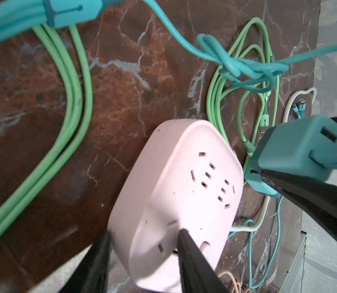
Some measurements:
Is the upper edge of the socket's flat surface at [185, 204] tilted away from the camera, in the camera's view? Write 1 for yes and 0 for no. 0
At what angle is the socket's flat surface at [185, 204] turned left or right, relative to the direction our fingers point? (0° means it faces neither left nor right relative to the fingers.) 35 degrees right
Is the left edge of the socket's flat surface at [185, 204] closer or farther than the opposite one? Closer
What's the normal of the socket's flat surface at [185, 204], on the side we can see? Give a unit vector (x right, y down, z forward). [0.68, 0.12, -0.72]
